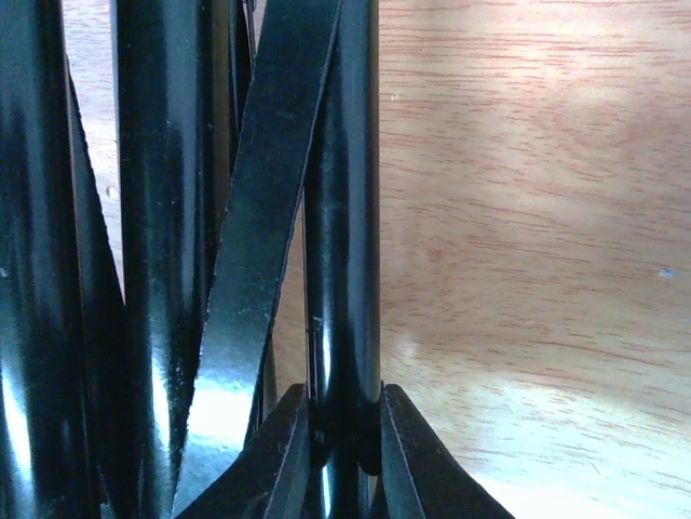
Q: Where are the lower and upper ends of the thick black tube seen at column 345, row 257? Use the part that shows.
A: column 341, row 516 and column 348, row 0
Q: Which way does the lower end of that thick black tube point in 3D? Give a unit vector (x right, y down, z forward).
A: [-0.01, 0.99, 0.15]
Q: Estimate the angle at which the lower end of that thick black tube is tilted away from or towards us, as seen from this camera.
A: 12 degrees away from us
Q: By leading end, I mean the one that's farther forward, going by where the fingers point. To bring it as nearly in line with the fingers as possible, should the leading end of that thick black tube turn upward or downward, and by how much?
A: turn it 73 degrees downward
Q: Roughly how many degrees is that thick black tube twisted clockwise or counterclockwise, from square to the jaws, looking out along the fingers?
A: 1 degree clockwise
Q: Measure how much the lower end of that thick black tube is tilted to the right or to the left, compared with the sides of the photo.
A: 1 degree to the left
